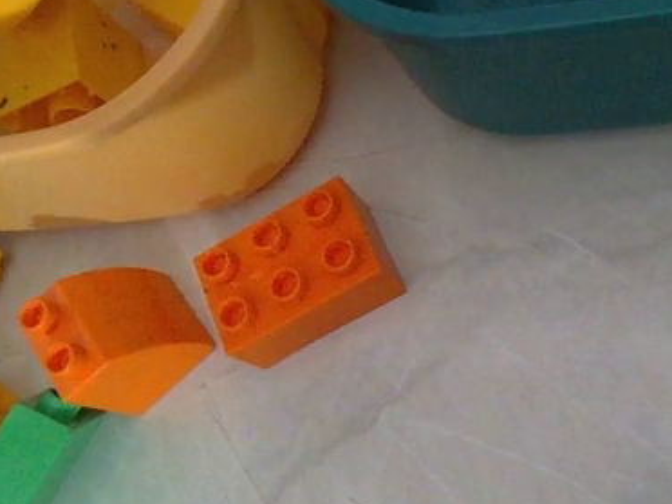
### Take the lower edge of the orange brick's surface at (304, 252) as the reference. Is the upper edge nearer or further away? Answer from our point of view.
further away

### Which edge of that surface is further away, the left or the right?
left

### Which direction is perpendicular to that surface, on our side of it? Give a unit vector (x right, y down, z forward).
[-0.42, -0.33, -0.85]

